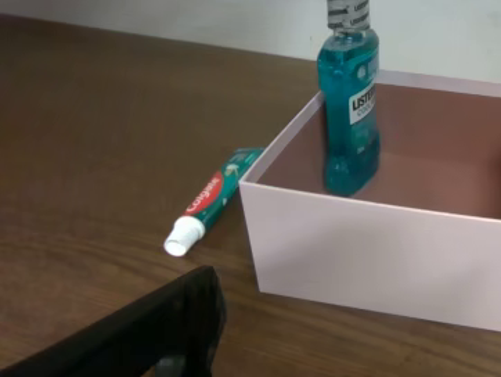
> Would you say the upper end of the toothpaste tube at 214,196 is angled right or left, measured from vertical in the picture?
Right
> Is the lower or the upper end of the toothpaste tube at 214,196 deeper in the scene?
The upper end
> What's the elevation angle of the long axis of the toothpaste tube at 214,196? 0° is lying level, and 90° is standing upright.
1 degree
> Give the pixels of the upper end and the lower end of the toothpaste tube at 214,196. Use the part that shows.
253,143 and 171,254
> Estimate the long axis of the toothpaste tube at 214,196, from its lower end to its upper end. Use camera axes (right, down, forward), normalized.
[0.33, -0.57, 0.75]
